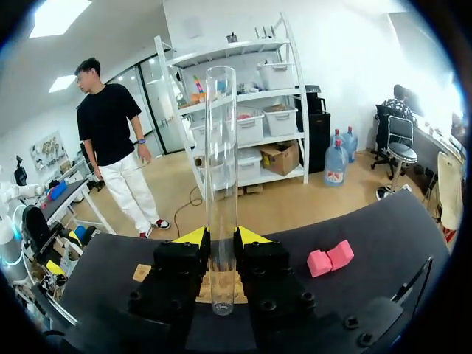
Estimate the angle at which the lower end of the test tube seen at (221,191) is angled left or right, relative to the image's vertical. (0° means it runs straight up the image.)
0°.
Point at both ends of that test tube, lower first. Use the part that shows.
(223,315) and (221,66)
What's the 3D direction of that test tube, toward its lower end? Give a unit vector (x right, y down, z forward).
x=0.00, y=1.00, z=0.06
